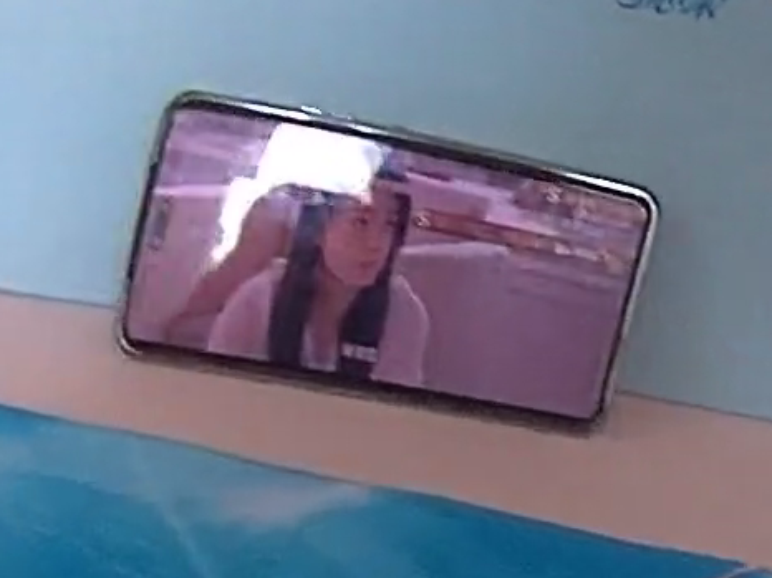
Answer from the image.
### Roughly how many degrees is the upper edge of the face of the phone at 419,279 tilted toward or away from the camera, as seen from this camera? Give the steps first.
Normal (right, down, forward): (-0.05, 0.04, -1.00)
Result: 2° toward

